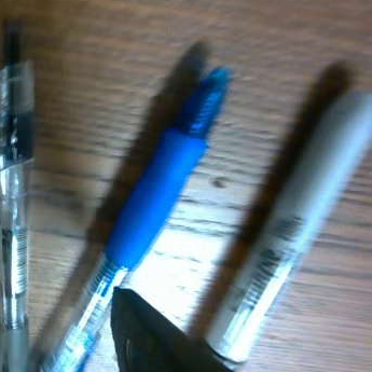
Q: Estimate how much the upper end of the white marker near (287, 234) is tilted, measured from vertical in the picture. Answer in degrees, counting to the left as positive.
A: -30
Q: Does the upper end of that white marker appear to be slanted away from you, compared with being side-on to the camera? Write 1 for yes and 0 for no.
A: 0
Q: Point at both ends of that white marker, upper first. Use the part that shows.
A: (367, 94) and (217, 358)
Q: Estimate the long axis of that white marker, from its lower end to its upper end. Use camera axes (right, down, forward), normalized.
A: (0.35, -0.90, -0.24)
